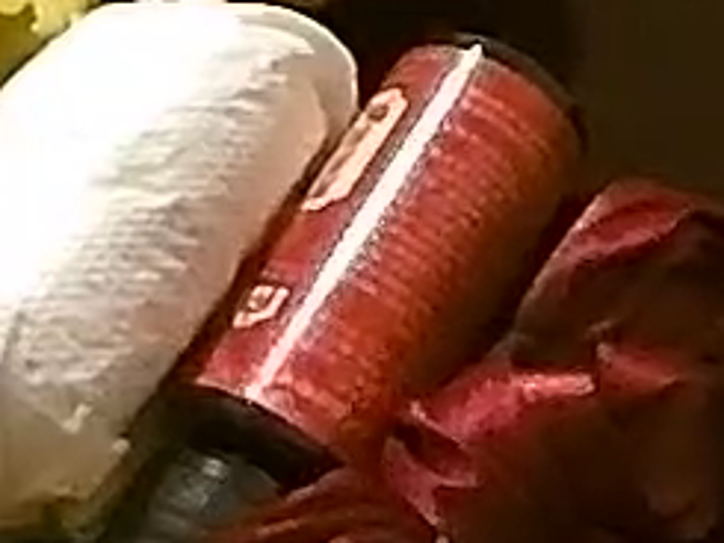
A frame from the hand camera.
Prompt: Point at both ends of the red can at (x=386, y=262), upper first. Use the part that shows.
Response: (x=536, y=67) and (x=237, y=456)

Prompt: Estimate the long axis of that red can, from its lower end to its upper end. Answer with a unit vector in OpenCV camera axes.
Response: x=0.55, y=-0.71, z=0.44

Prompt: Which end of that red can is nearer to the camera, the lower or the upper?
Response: Lower

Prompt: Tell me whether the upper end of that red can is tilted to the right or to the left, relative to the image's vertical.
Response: Right

